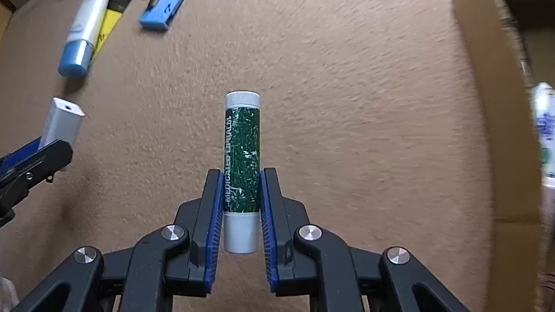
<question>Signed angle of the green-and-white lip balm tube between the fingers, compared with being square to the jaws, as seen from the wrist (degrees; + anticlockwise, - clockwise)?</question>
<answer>-2</answer>
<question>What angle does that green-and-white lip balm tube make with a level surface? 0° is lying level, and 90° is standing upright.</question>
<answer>3°.</answer>
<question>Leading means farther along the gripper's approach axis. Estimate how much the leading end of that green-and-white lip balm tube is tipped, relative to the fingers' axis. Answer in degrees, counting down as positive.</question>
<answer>-58</answer>
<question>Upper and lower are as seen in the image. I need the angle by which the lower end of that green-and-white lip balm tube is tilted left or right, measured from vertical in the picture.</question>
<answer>Left by 2°.</answer>
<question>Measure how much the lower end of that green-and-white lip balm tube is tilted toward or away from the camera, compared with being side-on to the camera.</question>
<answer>Toward by 4°.</answer>
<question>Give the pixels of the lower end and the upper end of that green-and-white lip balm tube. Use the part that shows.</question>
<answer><240, 254> and <245, 90></answer>
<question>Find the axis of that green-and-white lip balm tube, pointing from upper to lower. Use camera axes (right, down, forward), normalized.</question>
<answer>[0.00, 0.99, -0.12]</answer>
